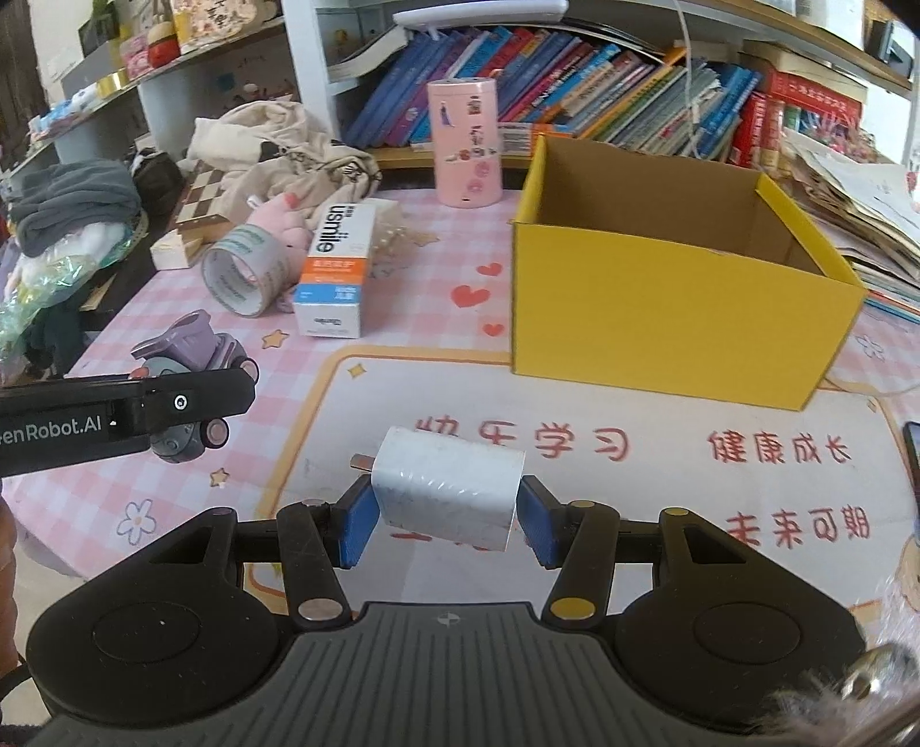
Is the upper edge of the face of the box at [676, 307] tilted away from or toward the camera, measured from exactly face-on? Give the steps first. Normal (right, down, forward): x=-0.21, y=0.68, z=-0.71
Result: toward
